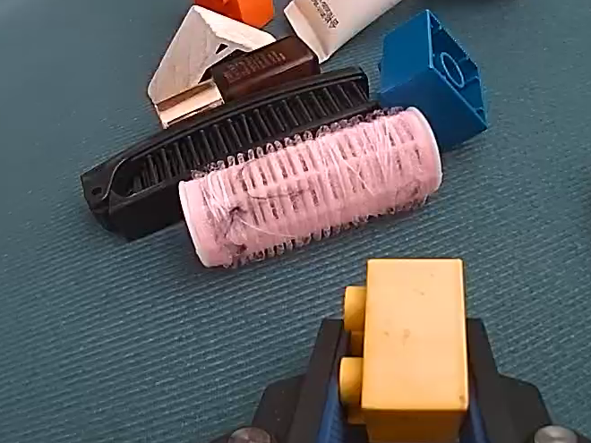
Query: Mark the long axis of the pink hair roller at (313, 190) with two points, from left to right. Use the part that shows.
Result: (189, 234) and (438, 148)
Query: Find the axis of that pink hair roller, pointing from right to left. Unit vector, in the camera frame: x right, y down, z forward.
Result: x=-0.94, y=0.33, z=-0.09
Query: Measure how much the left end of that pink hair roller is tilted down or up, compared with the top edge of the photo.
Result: down by 19°
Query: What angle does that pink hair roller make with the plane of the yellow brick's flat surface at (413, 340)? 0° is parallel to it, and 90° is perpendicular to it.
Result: 0°
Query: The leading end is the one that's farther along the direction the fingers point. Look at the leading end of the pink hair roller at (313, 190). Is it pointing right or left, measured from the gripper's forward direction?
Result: right
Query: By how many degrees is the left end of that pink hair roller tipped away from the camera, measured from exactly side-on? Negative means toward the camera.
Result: -8
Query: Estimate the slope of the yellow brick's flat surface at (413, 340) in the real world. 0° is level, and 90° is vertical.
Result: 3°
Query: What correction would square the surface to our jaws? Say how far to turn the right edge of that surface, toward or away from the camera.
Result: 0°
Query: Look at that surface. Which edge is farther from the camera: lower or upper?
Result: upper
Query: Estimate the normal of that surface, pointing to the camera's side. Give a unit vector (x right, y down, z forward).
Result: x=-0.13, y=-0.57, z=-0.81
